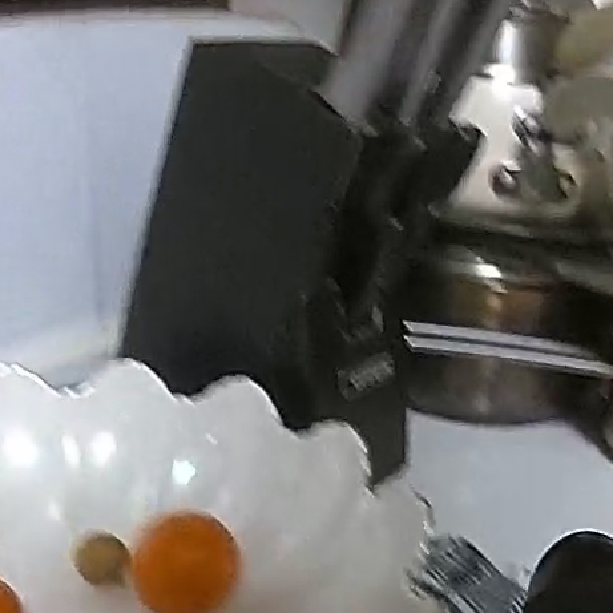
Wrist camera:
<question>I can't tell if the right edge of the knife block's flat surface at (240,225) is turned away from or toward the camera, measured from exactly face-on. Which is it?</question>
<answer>toward the camera</answer>
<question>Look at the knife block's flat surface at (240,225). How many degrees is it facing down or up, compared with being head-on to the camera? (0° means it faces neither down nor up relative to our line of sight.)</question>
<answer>down by 10°</answer>
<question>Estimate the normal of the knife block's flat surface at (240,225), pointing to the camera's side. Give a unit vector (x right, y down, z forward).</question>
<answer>[-0.65, 0.18, -0.74]</answer>
